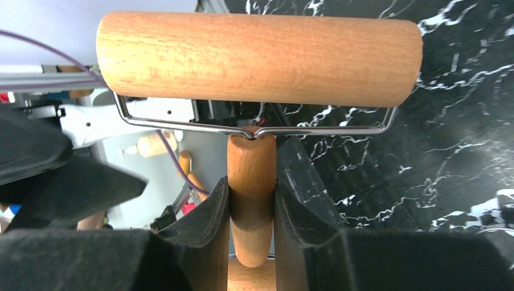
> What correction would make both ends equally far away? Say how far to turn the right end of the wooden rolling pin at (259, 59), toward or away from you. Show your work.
Ends: right (419, 67); left (97, 53)
Axis, left to right (right, down, forward): (1.00, 0.05, -0.03)
Result: turn it 3 deg away from me
